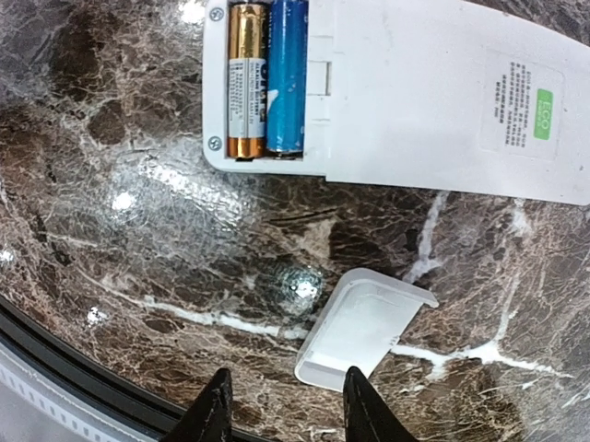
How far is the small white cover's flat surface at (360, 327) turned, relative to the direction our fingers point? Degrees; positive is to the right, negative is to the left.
5
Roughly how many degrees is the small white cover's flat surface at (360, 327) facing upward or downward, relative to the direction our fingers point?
2 degrees downward
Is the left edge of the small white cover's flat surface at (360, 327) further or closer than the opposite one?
closer
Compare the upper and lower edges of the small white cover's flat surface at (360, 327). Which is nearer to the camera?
the upper edge
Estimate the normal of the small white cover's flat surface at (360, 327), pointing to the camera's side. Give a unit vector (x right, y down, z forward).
x=0.11, y=0.45, z=-0.89
